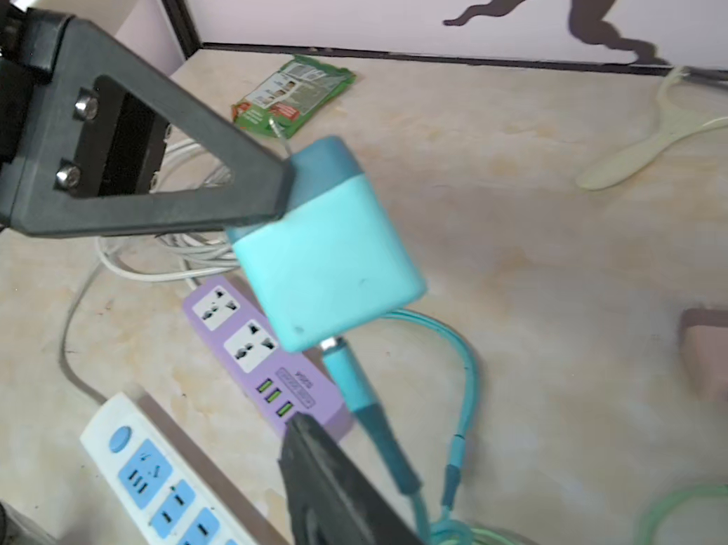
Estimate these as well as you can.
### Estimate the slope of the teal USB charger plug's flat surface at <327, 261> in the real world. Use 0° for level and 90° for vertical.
43°

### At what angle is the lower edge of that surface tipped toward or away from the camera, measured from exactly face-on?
away by 3°

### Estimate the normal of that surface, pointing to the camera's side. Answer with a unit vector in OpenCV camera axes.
x=0.03, y=0.08, z=-1.00

